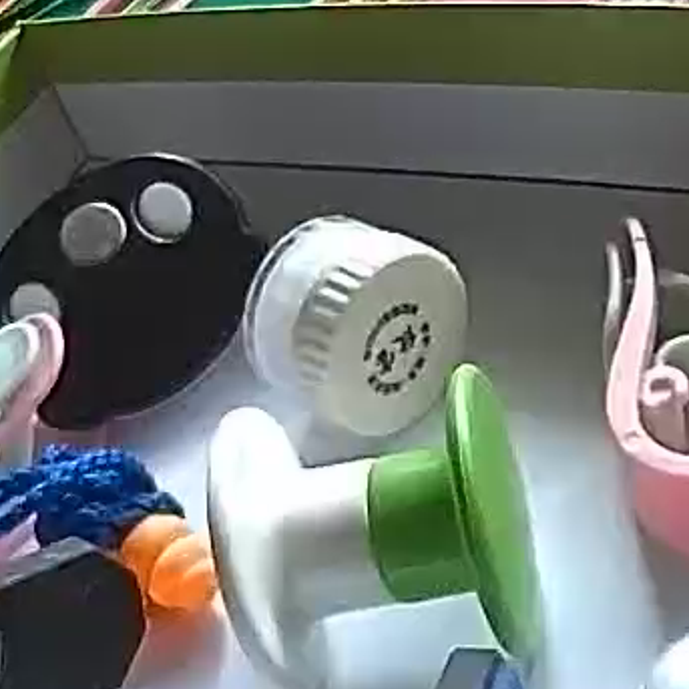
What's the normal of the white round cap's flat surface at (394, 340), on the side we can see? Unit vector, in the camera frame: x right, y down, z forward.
x=0.60, y=0.36, z=-0.72

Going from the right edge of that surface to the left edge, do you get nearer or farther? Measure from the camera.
Nearer

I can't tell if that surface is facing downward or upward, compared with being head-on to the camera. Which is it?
Downward

